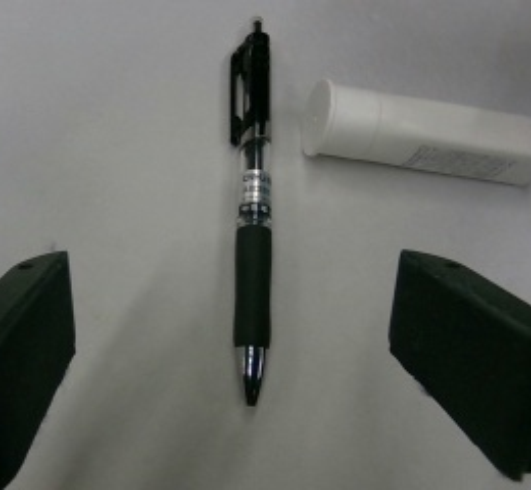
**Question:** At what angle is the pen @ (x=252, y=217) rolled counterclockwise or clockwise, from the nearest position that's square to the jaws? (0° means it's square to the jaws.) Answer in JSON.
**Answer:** {"direction": "clockwise", "degrees": 4}

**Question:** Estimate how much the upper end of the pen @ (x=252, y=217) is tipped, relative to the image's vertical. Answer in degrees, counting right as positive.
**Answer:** 0

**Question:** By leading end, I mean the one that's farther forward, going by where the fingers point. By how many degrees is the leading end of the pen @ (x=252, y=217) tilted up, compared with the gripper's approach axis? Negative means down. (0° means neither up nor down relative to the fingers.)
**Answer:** 48

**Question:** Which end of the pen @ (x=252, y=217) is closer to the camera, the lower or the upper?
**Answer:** Lower.

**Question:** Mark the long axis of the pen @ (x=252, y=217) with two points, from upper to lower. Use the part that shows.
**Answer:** (x=251, y=19) and (x=253, y=405)

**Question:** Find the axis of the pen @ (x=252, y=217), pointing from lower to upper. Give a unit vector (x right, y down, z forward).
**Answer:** [-0.02, -0.91, 0.42]

